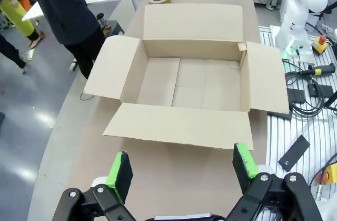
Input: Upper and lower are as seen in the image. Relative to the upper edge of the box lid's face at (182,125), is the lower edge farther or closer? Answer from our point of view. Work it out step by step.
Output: Normal (right, down, forward): x=-0.05, y=-0.82, z=-0.57
Result: Closer
